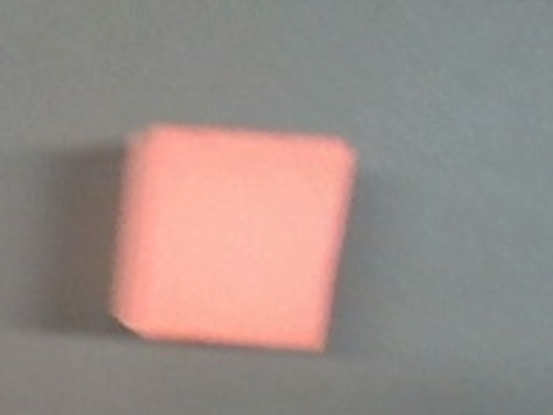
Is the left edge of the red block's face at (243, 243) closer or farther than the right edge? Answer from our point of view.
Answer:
Closer
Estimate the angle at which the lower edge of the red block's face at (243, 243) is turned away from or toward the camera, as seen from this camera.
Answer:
2° away
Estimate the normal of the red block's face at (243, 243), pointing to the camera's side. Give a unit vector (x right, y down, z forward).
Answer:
x=0.24, y=0.01, z=-0.97
